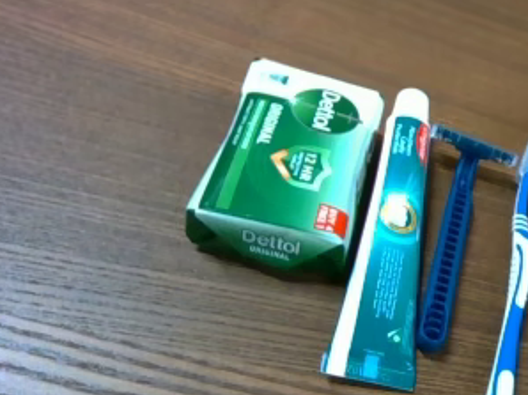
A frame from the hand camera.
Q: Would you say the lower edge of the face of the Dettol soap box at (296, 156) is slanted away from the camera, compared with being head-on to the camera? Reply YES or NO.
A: NO
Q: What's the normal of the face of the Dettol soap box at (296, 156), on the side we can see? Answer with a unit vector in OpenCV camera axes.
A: [0.04, -0.58, -0.81]
